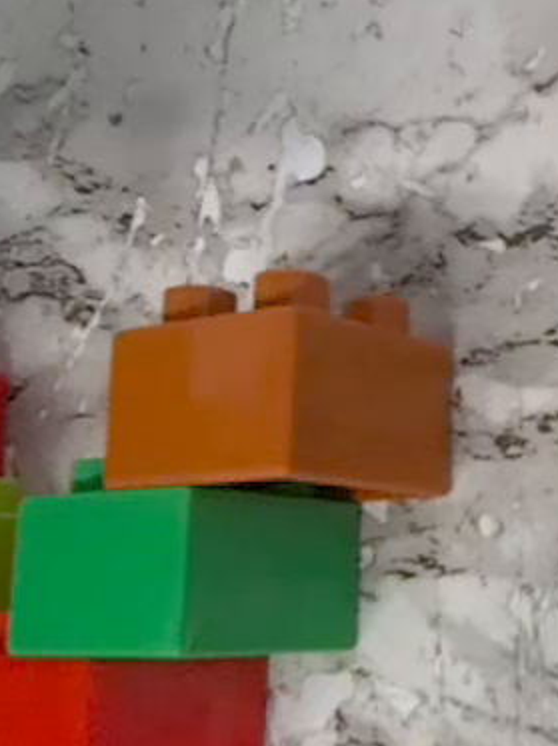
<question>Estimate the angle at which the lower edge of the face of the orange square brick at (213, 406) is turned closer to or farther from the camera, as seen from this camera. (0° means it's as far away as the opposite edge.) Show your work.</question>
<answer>Normal (right, down, forward): (-0.65, -0.09, -0.75)
Result: 6° closer to the camera</answer>
